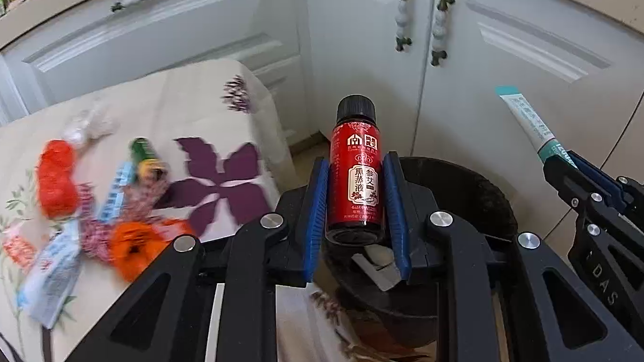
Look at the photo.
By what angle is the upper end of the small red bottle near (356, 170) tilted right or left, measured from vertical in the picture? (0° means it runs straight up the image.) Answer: Right by 1°
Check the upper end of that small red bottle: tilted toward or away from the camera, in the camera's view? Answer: Away
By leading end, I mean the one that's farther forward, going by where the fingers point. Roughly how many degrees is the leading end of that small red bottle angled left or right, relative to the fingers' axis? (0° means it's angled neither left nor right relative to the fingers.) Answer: Right by 2°
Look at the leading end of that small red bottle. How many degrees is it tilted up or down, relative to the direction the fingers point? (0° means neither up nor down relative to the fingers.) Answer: Up by 30°
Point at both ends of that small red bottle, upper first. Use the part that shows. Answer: (357, 95) and (354, 245)
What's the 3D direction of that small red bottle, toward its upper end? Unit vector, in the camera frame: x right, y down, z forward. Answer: x=0.09, y=-0.89, z=0.45
